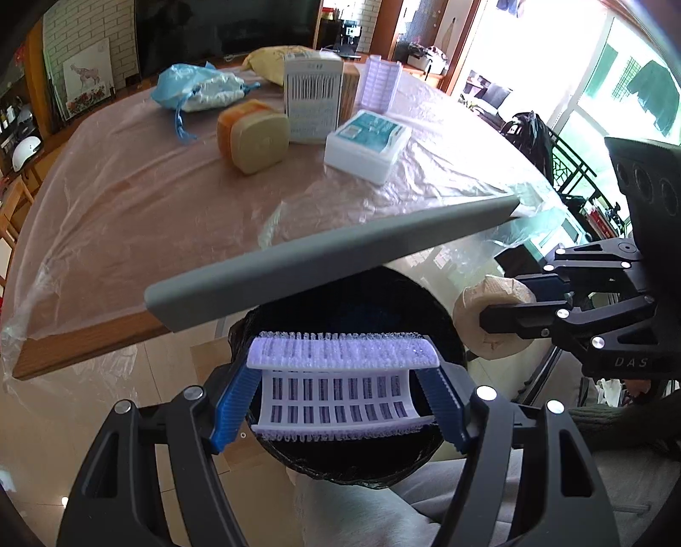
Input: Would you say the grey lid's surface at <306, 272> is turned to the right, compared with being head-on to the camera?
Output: Yes
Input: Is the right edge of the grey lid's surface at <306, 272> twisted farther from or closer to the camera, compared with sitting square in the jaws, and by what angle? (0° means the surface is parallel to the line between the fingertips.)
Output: Farther from the camera by 25°
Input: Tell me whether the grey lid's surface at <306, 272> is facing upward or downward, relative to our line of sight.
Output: Downward
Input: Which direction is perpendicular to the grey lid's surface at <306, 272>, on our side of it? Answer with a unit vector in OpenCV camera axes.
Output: (0.44, 0.78, -0.46)
